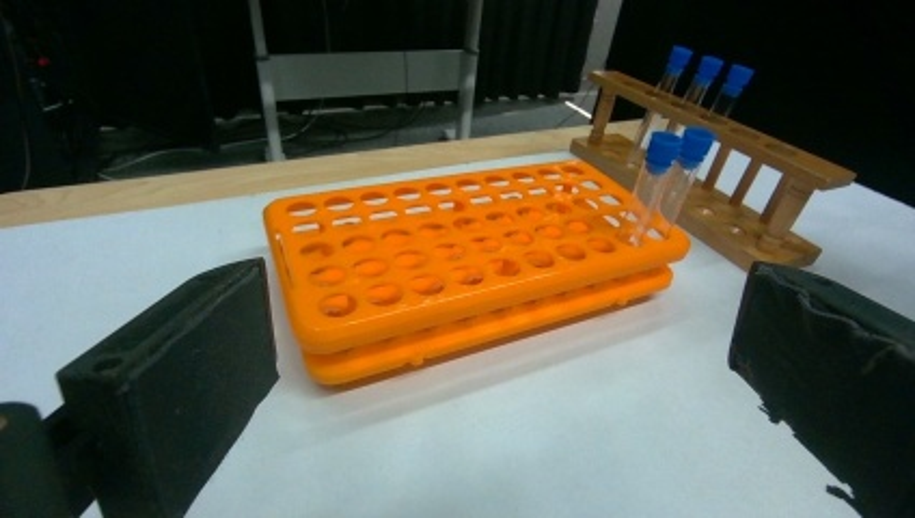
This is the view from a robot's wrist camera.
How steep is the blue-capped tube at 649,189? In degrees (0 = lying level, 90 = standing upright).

79°

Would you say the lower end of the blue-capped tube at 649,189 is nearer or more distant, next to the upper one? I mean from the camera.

more distant

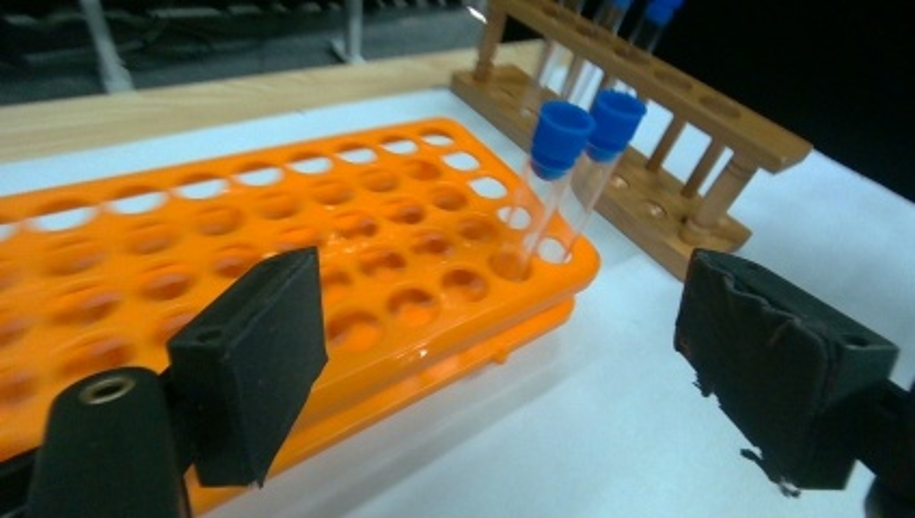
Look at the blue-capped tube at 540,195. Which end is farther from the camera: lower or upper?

lower

